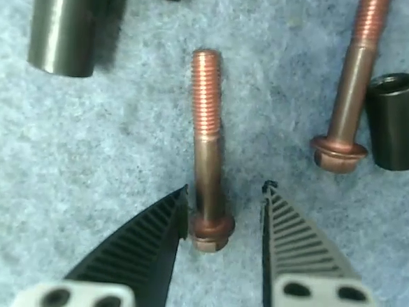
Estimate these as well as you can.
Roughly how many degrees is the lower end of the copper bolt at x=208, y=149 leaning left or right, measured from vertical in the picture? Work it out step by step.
Ends: lower x=213, y=251; upper x=203, y=49
Result: Right by 3 degrees.
